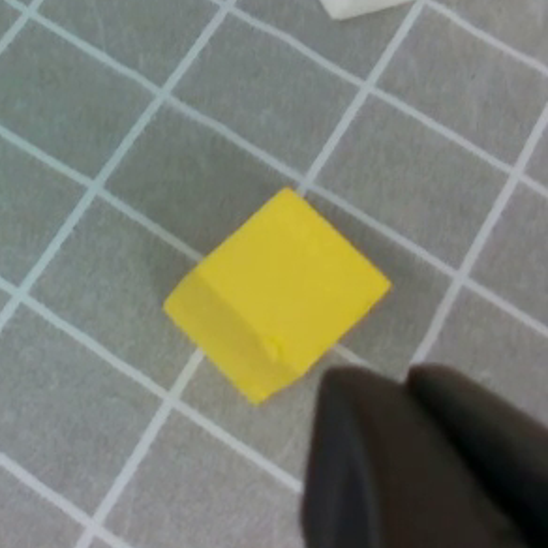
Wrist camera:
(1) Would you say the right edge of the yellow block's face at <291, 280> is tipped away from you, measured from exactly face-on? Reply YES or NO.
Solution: YES
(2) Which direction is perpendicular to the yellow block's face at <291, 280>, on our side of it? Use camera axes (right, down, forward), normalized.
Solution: x=0.32, y=-0.30, z=-0.90
